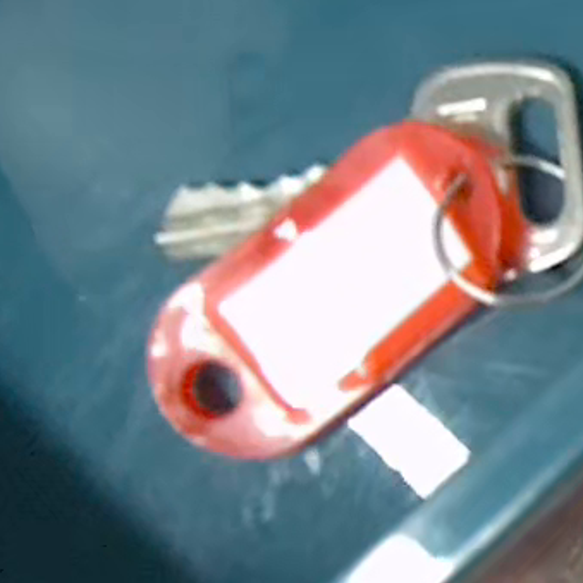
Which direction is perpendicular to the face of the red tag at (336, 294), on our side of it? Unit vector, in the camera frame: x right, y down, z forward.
[-0.62, 0.06, -0.78]
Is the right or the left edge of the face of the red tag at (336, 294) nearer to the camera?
right
